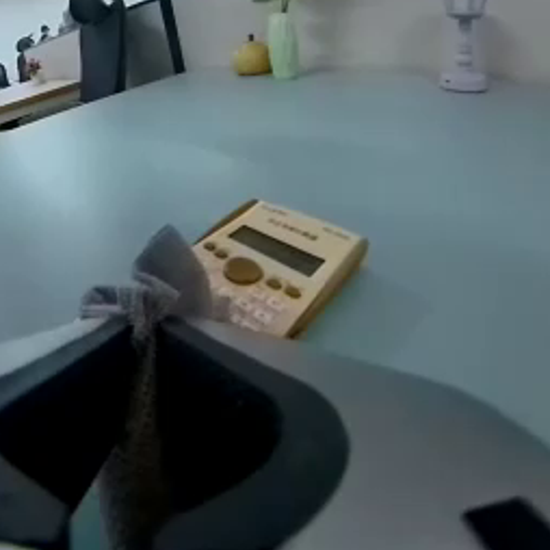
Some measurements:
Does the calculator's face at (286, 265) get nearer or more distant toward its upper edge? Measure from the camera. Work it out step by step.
Normal (right, down, forward): x=-0.02, y=-0.68, z=-0.73
Result: more distant

